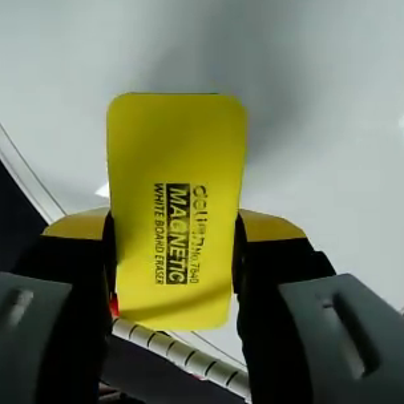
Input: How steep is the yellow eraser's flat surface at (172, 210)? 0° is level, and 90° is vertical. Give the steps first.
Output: Normal (right, down, forward): (0.11, 0.36, -0.93)
Up: (0.07, 0.38, -0.92)
Result: 3°
